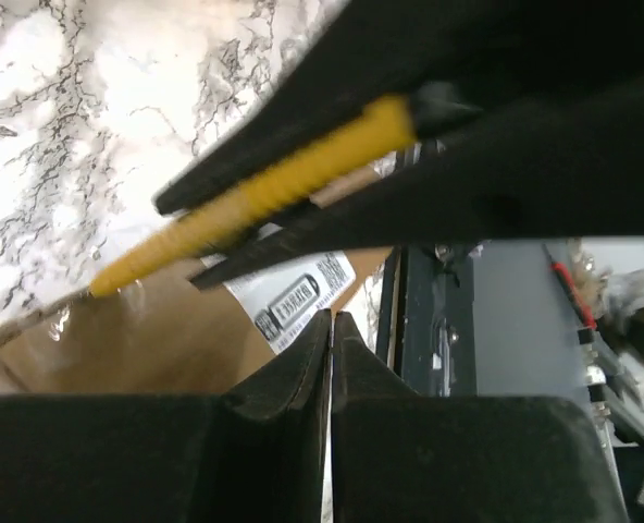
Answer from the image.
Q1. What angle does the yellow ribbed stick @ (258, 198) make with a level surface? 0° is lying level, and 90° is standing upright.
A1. 81 degrees

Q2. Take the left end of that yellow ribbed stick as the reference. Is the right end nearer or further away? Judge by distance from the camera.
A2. nearer

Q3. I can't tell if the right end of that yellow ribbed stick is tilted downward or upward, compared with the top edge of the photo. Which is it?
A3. upward

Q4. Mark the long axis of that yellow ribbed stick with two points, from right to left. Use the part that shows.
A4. (413, 116) and (88, 289)

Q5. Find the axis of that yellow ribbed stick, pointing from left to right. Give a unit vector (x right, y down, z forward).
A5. x=0.78, y=-0.30, z=-0.55

